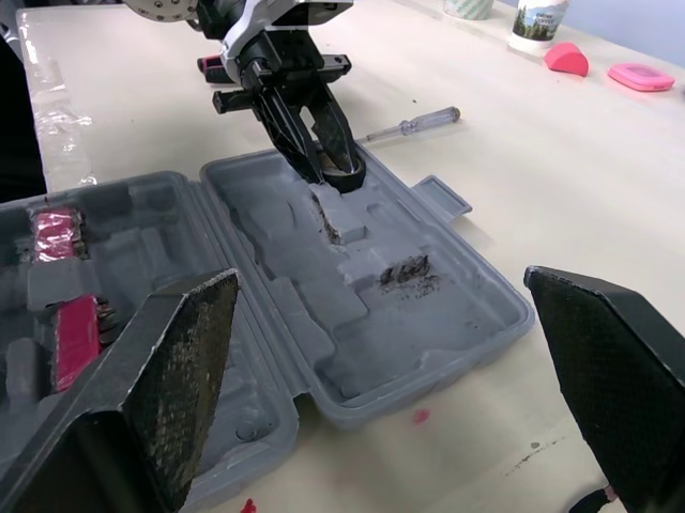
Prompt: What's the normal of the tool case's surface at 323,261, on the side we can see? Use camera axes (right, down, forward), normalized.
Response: [0.06, -0.69, -0.72]

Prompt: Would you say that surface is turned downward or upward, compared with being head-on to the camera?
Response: Up.

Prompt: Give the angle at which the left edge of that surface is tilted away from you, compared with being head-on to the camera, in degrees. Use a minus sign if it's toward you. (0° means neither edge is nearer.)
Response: -2

